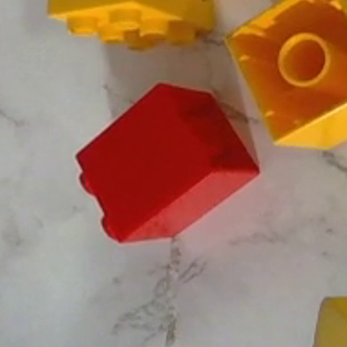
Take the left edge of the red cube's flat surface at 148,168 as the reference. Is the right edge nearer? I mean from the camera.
yes
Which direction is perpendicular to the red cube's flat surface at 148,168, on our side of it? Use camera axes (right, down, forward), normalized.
x=-0.52, y=-0.01, z=-0.86
